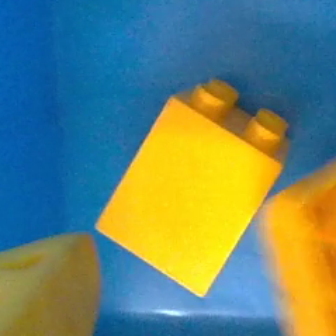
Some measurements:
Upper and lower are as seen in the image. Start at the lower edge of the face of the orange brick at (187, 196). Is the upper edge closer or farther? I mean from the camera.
closer
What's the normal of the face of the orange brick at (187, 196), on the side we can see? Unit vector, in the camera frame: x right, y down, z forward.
(-0.19, 0.22, -0.96)
